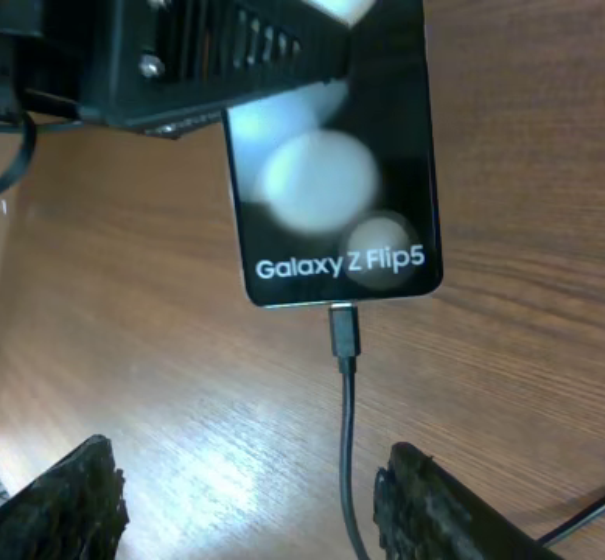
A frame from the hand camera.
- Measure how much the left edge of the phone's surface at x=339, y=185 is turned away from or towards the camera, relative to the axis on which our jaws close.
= away by 13°
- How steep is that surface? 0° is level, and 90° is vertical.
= 38°
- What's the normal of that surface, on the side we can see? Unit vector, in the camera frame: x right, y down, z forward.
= x=-0.14, y=0.18, z=-0.97
